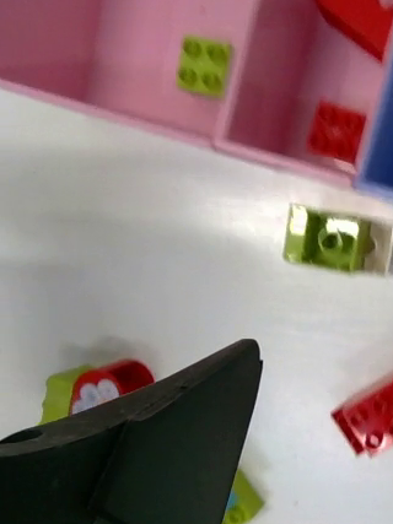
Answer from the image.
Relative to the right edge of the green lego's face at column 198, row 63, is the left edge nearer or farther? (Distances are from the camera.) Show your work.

Normal (right, down, forward): x=-0.59, y=0.15, z=-0.79
Result: Farther

